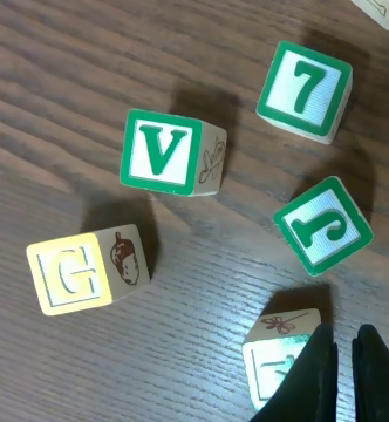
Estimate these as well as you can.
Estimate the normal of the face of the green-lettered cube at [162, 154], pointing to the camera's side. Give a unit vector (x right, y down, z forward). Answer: x=-0.37, y=0.06, z=-0.93
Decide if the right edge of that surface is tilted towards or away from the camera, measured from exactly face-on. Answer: Towards the camera.
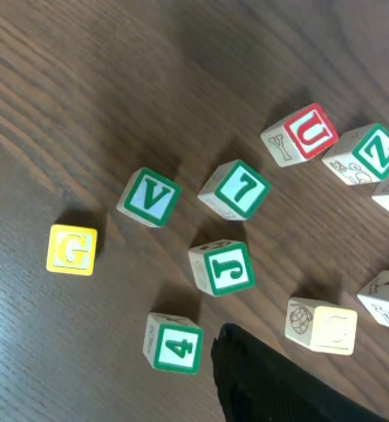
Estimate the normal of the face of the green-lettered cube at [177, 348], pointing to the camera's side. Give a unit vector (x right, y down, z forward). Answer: x=0.31, y=-0.05, z=-0.95
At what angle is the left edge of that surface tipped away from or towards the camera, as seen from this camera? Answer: 16 degrees towards the camera.
